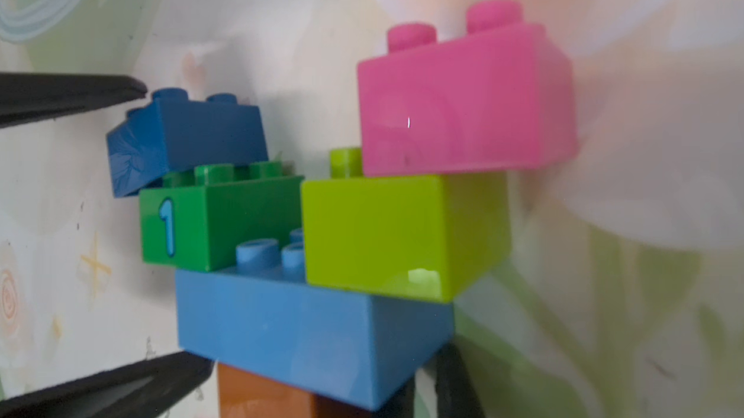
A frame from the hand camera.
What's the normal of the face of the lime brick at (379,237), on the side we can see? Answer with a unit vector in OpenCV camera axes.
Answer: (-0.56, 0.15, -0.81)
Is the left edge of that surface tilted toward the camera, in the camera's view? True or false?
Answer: false
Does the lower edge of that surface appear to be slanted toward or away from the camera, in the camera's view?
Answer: away from the camera
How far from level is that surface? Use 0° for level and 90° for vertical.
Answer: 3°
